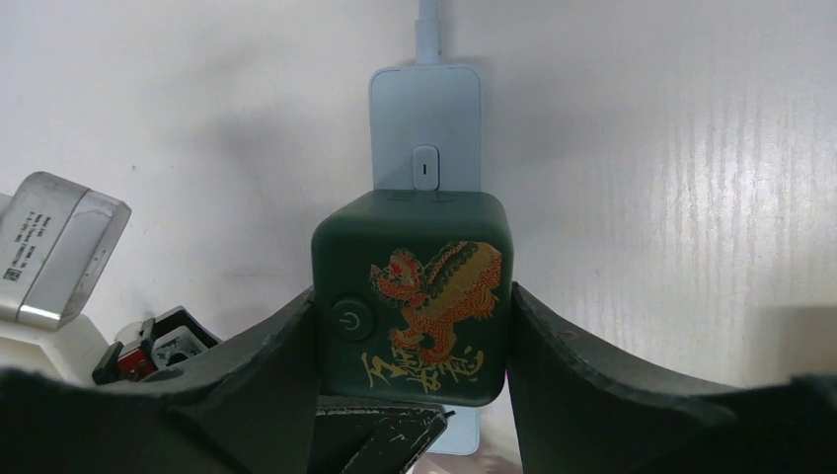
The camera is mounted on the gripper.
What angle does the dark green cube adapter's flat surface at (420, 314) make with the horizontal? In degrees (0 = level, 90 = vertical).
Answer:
15°
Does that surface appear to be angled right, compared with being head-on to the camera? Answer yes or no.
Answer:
no
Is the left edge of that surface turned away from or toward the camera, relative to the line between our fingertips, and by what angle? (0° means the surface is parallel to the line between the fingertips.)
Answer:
9° away
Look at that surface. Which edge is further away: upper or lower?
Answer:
lower
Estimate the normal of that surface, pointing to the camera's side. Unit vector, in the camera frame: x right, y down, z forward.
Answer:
(-0.16, 0.25, -0.95)
